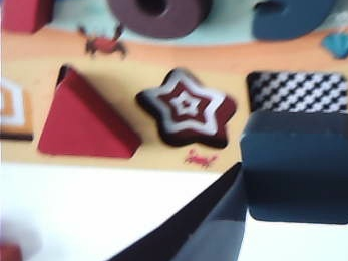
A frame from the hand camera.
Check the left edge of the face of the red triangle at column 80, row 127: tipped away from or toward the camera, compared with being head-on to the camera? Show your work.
Normal (right, down, forward): x=-0.31, y=0.62, z=-0.72
Result: Away from the camera.
